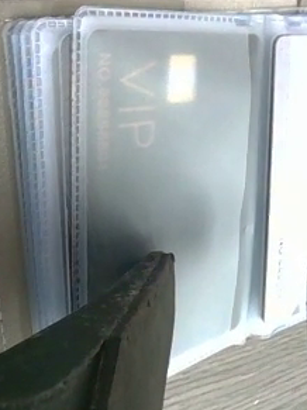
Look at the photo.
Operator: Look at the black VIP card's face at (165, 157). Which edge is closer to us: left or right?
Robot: Left.
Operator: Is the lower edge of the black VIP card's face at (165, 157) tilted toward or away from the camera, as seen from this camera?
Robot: Away.
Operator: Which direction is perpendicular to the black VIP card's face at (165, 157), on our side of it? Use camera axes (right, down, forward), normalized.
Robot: (0.56, 0.27, -0.78)
